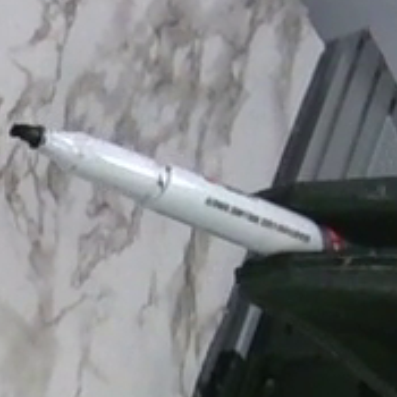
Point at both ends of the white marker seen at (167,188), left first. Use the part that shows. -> (13,126) and (334,256)
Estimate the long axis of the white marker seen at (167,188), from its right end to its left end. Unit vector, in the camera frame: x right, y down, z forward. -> (-0.70, -0.32, -0.63)
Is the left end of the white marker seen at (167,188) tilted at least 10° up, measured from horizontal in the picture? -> Yes.
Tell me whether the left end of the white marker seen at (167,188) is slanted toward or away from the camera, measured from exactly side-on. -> Toward the camera.
